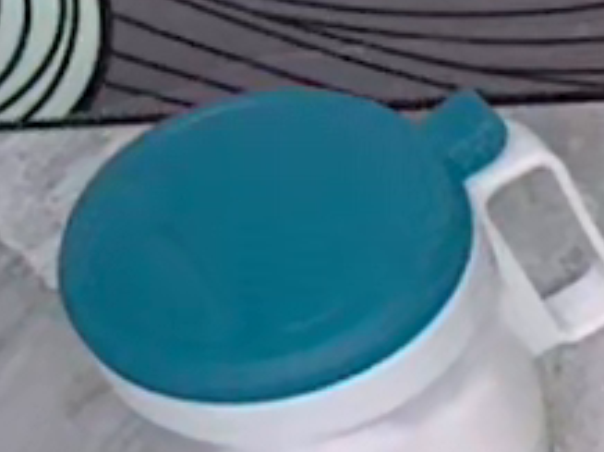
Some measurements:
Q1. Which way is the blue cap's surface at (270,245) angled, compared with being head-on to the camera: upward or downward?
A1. Up

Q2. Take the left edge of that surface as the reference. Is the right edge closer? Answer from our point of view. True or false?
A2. True

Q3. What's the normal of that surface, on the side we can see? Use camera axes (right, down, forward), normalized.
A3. x=-0.33, y=-0.64, z=-0.69

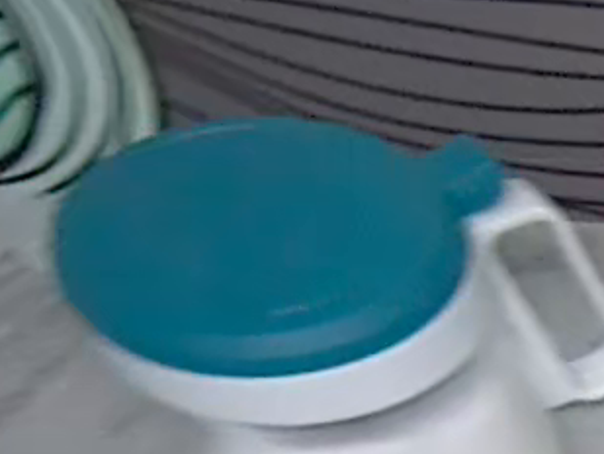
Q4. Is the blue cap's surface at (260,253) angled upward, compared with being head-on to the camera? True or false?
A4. True

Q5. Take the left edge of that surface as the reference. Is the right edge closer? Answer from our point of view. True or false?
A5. True

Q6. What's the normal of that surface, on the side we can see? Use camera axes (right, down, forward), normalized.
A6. x=-0.34, y=-0.74, z=-0.59

